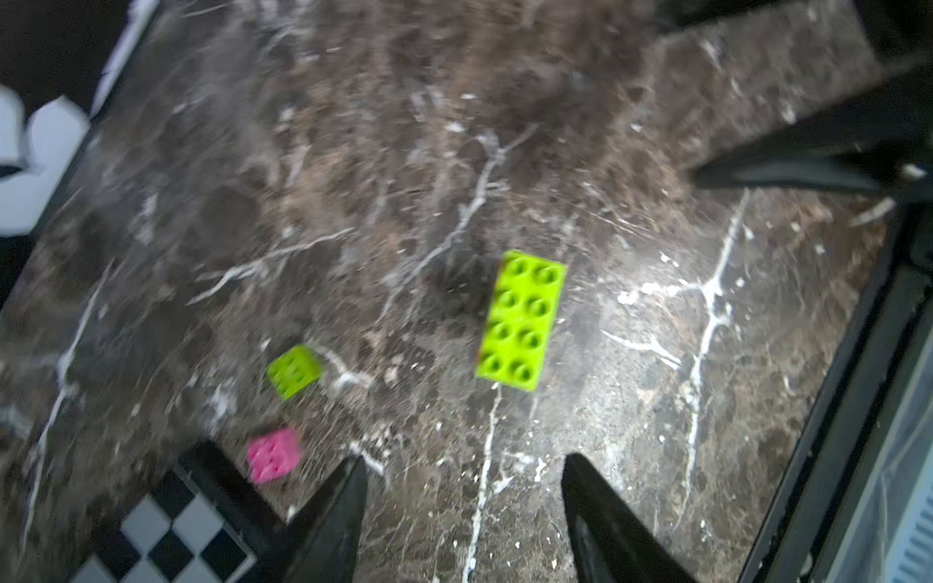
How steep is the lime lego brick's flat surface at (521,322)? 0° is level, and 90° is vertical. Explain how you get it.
Normal (right, down, forward): [-0.04, -0.08, -1.00]
Up: [-0.03, -0.04, -1.00]
Result: 2°.
